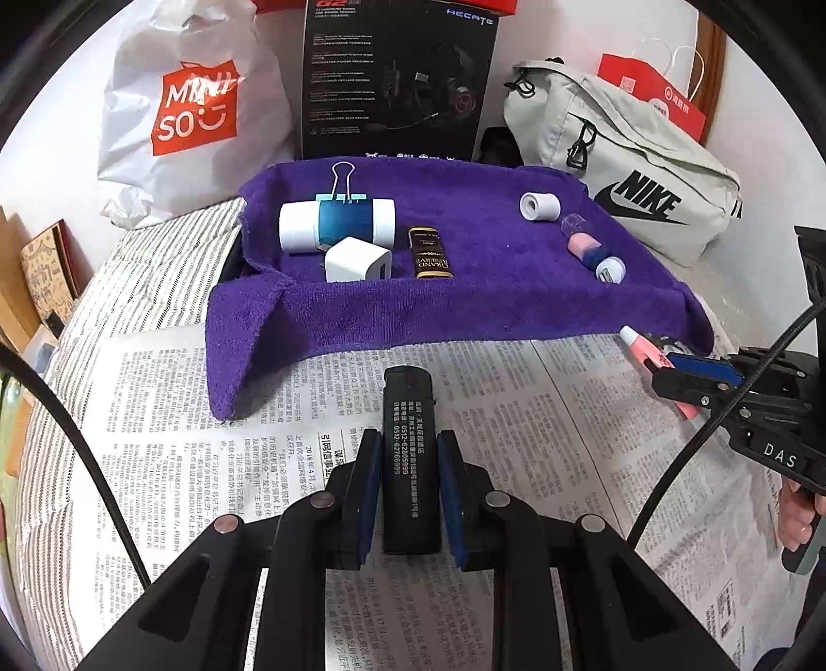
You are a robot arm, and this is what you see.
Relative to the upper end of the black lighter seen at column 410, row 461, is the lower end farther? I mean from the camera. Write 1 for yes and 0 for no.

0

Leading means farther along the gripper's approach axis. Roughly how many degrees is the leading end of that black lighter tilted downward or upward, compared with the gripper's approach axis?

37 degrees upward

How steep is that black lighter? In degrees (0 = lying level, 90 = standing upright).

1 degree

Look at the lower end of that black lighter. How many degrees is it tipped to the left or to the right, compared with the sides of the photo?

2 degrees to the right

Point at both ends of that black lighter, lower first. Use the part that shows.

column 413, row 555 and column 406, row 365

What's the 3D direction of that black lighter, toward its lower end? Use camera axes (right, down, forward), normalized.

(0.04, 0.74, -0.67)

